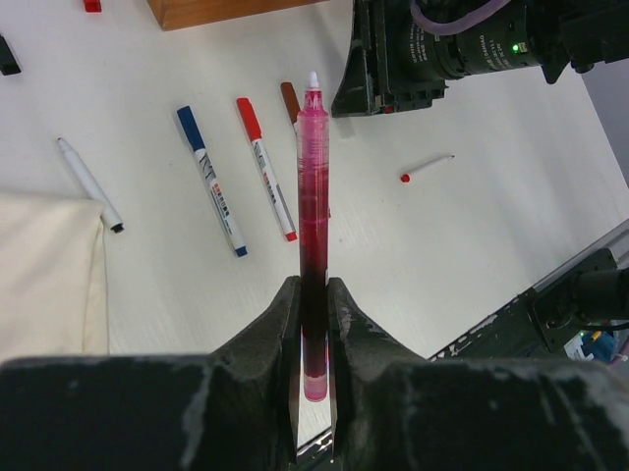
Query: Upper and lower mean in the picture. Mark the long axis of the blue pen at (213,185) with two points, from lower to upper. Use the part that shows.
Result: (242,256) and (182,108)
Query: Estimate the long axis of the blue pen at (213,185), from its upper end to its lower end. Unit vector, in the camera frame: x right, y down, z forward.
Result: [0.38, 0.93, 0.00]
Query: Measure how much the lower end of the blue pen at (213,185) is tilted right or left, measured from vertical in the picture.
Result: right by 22 deg
